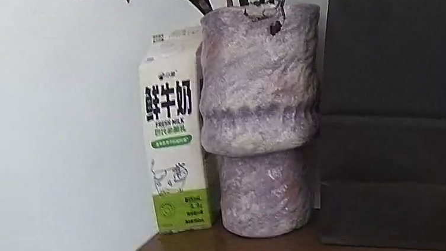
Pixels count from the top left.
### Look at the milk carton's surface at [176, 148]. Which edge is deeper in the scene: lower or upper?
the lower edge

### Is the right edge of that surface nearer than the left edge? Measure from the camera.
yes

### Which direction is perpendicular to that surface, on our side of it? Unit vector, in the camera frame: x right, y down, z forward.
x=-0.23, y=0.14, z=-0.96

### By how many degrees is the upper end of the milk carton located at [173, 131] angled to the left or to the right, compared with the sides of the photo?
5 deg to the left

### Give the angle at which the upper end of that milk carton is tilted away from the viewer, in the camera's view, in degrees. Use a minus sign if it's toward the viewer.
-7

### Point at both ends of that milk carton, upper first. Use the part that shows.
[169, 31] and [186, 232]

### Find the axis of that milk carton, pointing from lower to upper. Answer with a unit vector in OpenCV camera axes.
x=-0.11, y=-0.99, z=-0.11

